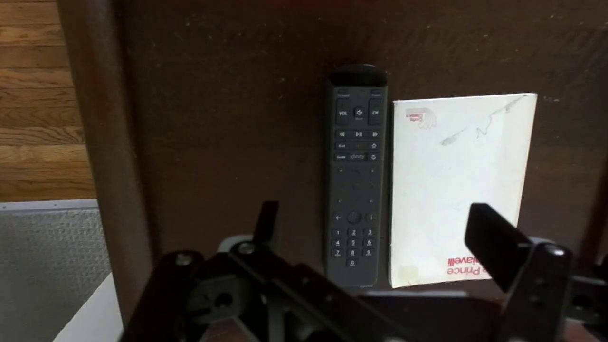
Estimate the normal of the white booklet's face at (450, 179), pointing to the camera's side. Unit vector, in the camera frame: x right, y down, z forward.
x=0.03, y=0.30, z=-0.95
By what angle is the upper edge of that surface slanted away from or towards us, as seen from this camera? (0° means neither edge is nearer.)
towards by 20°
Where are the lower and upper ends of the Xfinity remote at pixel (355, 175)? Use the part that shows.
(351, 287) and (359, 64)
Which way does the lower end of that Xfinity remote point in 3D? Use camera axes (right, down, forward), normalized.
x=0.01, y=0.95, z=0.32
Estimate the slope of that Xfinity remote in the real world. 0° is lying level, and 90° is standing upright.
1°
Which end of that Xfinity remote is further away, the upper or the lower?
lower
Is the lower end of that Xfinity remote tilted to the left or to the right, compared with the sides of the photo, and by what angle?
left by 2°
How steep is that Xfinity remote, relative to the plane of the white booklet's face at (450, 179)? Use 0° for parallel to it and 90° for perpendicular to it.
1°
